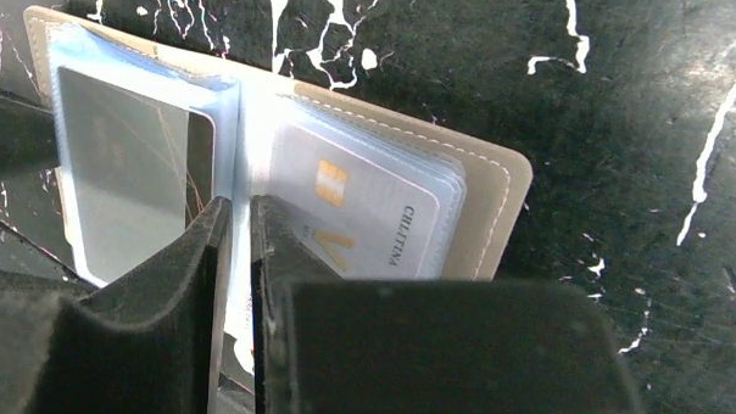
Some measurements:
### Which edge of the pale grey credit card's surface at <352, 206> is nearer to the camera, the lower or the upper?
upper

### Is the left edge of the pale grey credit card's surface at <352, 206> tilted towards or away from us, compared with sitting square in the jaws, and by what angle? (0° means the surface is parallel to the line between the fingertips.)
away by 40°

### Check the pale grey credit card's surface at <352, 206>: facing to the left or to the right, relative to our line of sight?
left

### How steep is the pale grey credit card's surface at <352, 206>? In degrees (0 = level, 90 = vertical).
10°

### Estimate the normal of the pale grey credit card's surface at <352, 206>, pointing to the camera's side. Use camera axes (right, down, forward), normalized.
x=-0.48, y=0.33, z=-0.81

